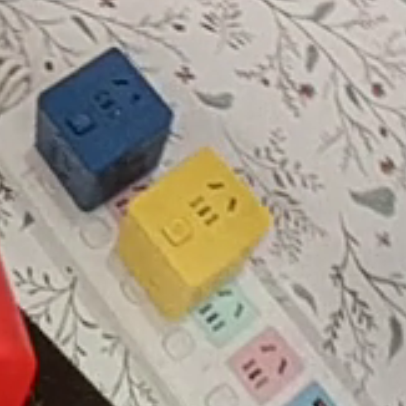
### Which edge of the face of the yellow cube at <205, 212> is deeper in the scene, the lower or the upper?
Upper

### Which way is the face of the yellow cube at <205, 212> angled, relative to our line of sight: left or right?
Right

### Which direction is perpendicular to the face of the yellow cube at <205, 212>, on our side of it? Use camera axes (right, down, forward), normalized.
[0.19, -0.42, -0.89]

